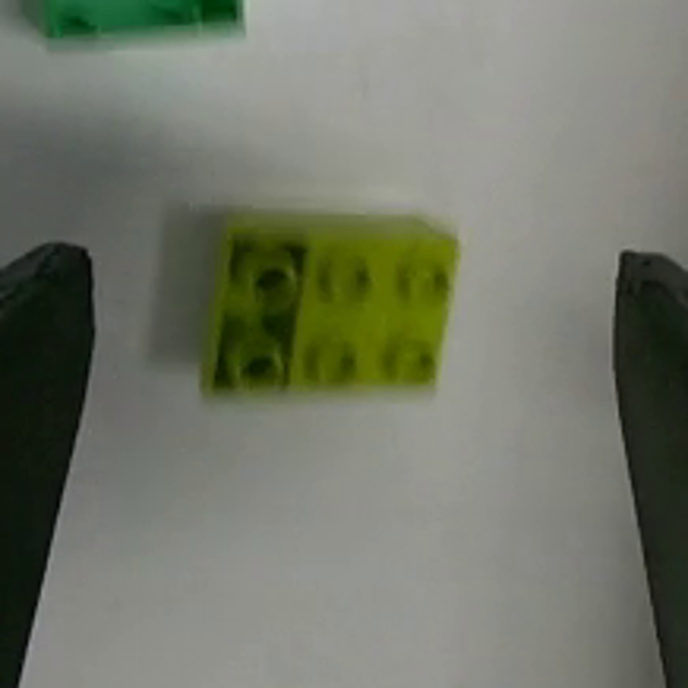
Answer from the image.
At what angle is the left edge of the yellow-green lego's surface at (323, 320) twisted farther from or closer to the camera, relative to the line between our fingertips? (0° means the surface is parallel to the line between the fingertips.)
24° closer to the camera

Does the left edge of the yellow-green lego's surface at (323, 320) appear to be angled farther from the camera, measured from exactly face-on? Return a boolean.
False

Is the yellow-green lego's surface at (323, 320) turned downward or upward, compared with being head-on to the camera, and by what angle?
22° downward

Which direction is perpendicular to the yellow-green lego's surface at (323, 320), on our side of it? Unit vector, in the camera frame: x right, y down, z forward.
(0.37, 0.37, -0.85)

